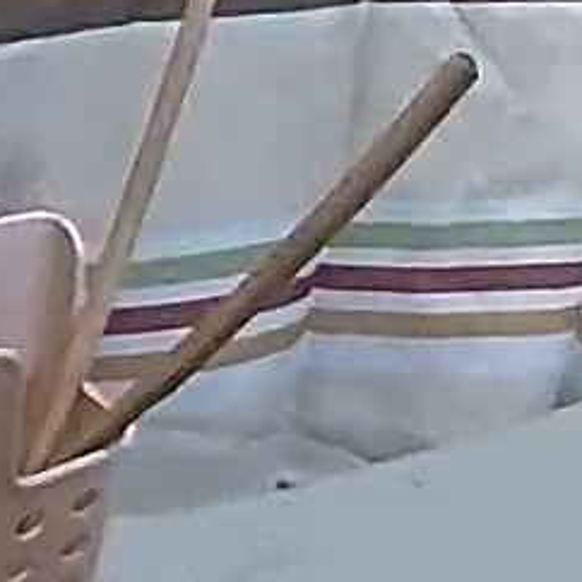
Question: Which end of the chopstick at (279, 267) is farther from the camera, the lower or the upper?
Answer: The lower end.

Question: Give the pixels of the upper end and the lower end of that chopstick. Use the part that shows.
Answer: (474, 56) and (68, 465)

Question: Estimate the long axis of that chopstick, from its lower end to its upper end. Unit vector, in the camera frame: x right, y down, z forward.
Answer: [0.71, -0.65, -0.29]

